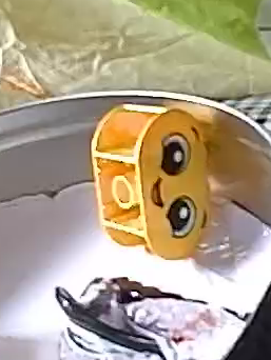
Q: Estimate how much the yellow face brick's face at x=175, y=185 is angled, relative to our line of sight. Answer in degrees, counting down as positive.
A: 9
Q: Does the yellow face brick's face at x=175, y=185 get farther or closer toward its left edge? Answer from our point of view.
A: Closer
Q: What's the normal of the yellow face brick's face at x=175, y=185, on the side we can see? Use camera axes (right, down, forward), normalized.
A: x=0.58, y=0.12, z=-0.80
